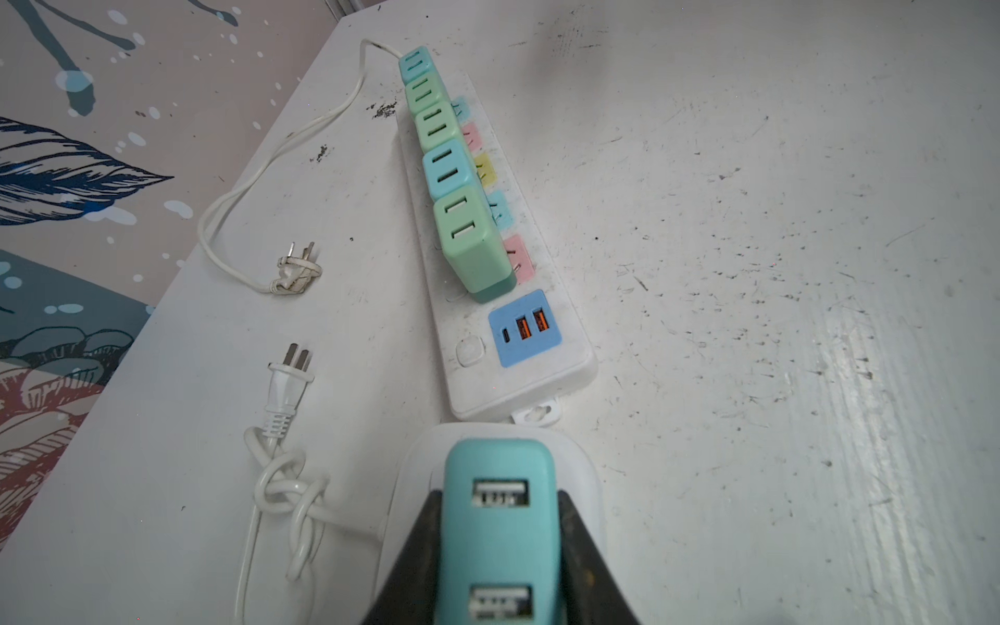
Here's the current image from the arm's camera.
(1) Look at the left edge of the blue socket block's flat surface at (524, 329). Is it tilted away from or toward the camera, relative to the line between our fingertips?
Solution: away
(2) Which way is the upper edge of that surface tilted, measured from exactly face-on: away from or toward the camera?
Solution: away
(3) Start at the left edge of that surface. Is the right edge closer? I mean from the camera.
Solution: yes
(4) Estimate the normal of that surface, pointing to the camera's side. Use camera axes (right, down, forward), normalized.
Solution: x=-0.31, y=-0.45, z=-0.84
